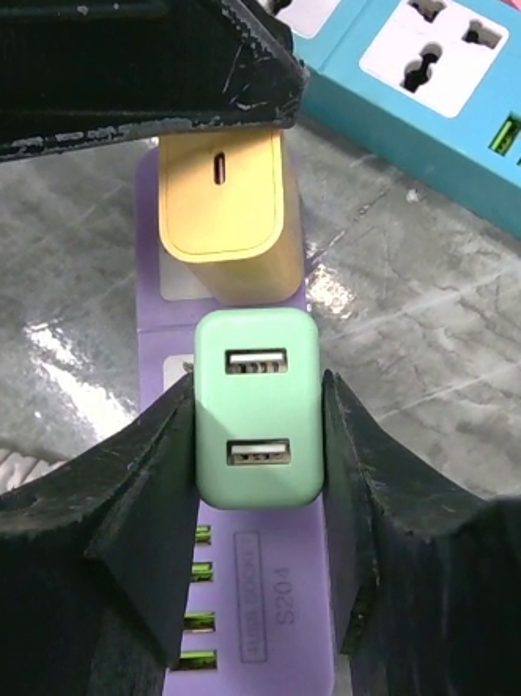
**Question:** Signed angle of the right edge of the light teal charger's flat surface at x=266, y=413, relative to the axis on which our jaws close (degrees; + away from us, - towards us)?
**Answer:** 2

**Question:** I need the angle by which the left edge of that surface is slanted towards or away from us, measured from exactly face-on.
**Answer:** Away by 1°

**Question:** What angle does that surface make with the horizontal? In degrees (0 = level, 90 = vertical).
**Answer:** 6°

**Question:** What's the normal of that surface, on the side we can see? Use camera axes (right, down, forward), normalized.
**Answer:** (-0.02, -0.06, -1.00)

